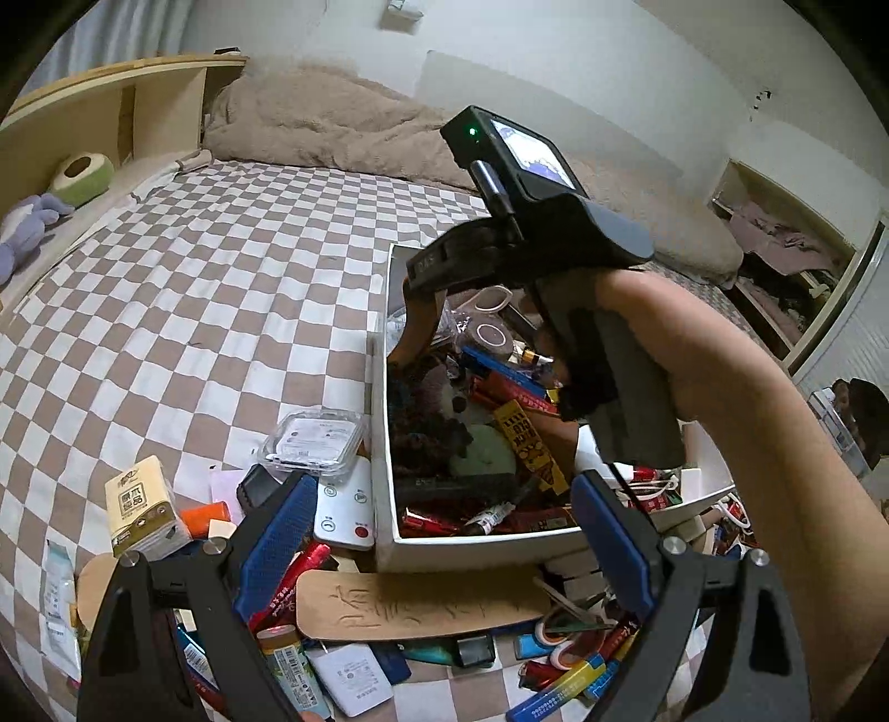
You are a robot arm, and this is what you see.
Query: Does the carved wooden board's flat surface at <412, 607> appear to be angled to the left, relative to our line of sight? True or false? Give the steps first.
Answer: Normal (right, down, forward): [0.39, -0.64, -0.66]
Result: False.
